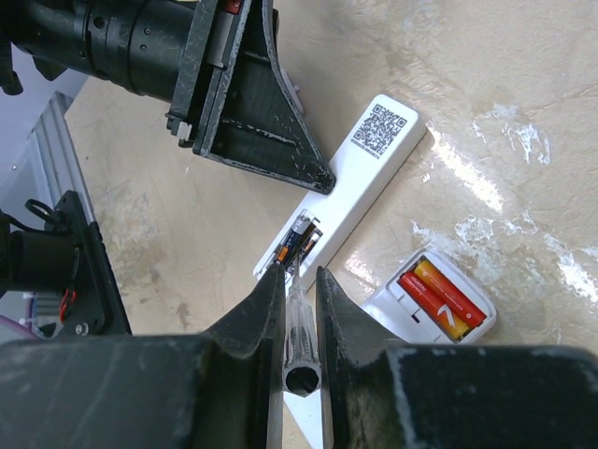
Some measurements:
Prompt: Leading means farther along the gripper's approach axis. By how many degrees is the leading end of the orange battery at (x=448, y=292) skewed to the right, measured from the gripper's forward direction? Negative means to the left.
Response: -34

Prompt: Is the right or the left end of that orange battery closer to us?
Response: the right end

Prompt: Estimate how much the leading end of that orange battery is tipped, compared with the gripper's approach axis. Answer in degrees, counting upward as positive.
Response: 0

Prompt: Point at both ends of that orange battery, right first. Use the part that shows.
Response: (x=480, y=323) and (x=418, y=263)

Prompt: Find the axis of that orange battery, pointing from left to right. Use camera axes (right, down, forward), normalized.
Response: [0.55, 0.63, -0.55]

